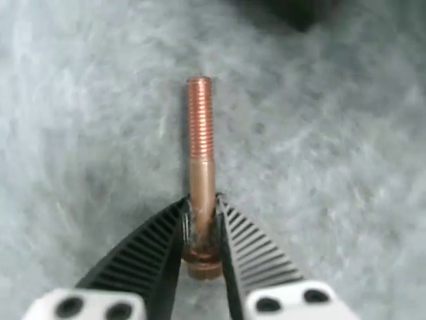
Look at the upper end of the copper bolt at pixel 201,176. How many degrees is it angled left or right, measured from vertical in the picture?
1 degree left.
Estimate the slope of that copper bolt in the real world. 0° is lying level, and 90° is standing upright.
11 degrees.
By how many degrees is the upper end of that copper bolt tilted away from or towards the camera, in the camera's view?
7 degrees towards.
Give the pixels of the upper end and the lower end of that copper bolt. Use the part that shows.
200,76 and 203,279
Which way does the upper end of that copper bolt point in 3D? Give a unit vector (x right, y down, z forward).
[-0.01, -1.00, -0.06]
